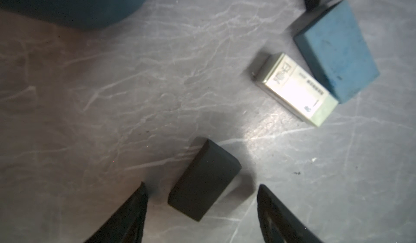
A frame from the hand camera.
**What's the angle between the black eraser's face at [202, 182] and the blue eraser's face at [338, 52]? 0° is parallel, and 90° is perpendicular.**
1 degree.

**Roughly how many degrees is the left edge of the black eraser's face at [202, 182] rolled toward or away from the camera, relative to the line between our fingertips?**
Toward the camera by 3 degrees.

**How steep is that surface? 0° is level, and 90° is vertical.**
1 degree.

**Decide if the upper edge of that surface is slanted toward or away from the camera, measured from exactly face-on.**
Toward the camera.

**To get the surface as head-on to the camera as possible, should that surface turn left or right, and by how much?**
Turn it left by 4 degrees.

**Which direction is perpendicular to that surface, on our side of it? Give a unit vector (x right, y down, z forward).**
x=0.09, y=0.27, z=-0.96

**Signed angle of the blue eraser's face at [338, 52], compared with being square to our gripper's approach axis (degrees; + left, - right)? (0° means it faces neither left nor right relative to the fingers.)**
-3

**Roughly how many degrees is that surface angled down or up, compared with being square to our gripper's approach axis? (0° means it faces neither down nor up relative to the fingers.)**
Up by 14 degrees.

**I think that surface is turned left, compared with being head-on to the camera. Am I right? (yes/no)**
No.

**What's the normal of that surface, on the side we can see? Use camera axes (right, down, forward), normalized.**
x=0.08, y=0.29, z=-0.95

